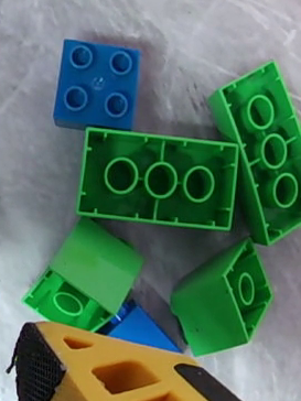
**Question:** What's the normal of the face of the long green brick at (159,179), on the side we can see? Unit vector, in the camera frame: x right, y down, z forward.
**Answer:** (0.19, -0.03, -0.98)

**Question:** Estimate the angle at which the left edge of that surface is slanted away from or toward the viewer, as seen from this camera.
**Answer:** 12° toward

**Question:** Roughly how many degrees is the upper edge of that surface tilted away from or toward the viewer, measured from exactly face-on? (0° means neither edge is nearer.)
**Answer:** 4° away

